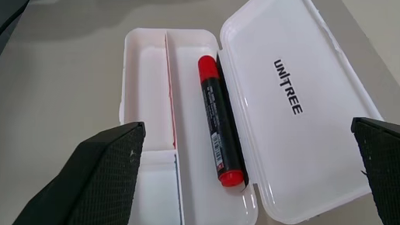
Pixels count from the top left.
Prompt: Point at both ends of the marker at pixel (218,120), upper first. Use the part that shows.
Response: (205,55) and (232,186)

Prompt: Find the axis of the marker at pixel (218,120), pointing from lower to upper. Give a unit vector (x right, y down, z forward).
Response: [-0.14, -0.80, 0.58]

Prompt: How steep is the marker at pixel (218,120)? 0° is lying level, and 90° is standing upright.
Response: 0 deg

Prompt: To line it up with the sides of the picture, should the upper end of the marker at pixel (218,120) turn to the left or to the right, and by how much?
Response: turn it 12 deg to the right

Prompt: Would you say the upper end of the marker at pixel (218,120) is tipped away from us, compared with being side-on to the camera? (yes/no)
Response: yes

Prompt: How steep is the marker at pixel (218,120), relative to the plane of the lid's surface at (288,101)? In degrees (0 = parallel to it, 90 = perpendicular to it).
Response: 1 deg

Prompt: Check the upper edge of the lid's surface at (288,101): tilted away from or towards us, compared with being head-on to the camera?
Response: away from us

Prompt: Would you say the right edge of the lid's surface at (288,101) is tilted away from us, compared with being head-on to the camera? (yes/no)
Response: no

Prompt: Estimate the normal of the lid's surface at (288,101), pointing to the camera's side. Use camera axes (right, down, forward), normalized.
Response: [-0.74, -0.29, -0.60]

